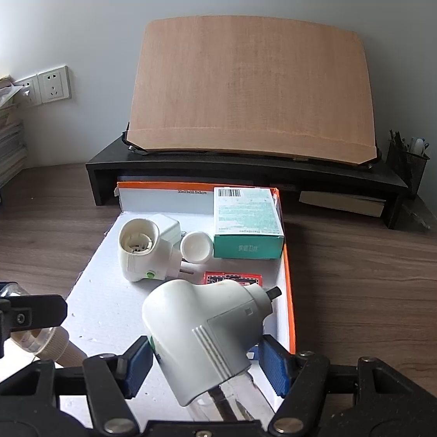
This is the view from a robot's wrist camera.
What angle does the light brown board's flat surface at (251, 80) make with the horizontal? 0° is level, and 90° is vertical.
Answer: 56 degrees
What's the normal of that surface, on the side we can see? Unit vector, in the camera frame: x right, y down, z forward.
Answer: (-0.09, -0.03, -1.00)
